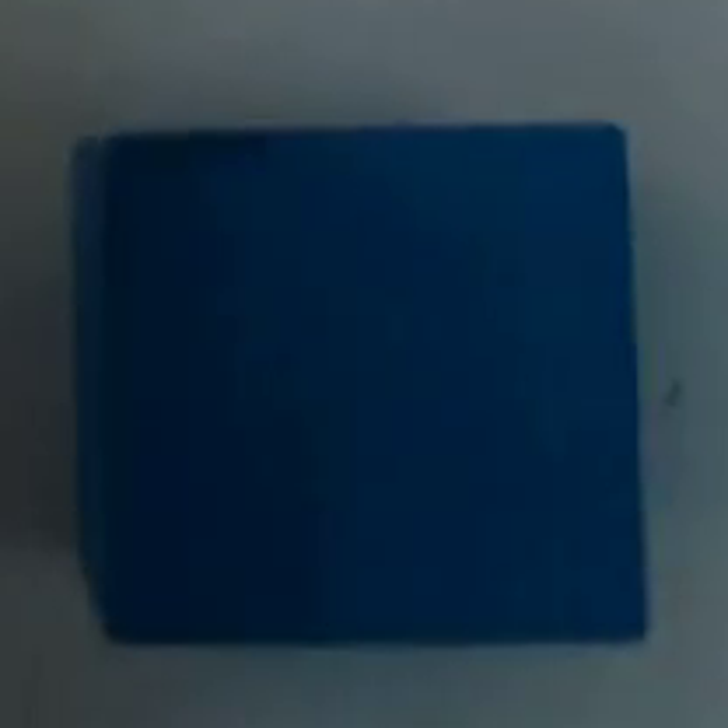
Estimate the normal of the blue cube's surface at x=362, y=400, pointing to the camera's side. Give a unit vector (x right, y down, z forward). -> [0.18, 0.03, -0.98]
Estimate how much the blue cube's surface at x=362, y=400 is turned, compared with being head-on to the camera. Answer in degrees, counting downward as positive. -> 3
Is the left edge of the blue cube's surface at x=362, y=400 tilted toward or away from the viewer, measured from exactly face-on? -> Toward the viewer.
